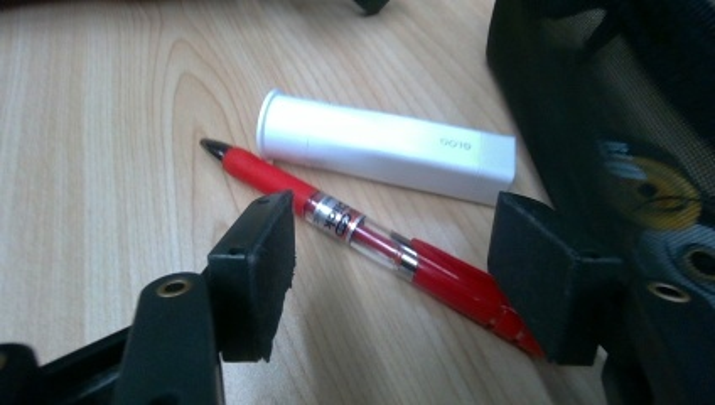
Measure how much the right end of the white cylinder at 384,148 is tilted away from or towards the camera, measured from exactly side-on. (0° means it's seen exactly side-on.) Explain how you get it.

Ends: right 514,173; left 257,124
Axis, left to right (right, down, forward): x=0.98, y=0.20, z=-0.09
Result: 3 degrees towards the camera

